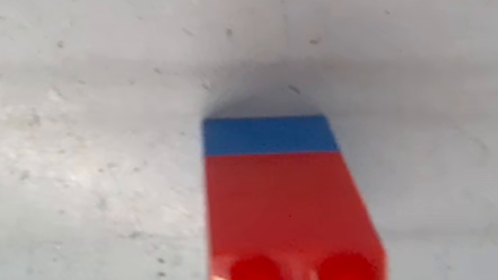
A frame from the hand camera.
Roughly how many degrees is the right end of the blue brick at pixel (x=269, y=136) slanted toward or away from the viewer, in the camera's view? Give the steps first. Ends: right (x=336, y=133); left (x=203, y=139)
Axis, left to right (right, down, forward): [1.00, -0.05, 0.06]
Result: 5 deg away
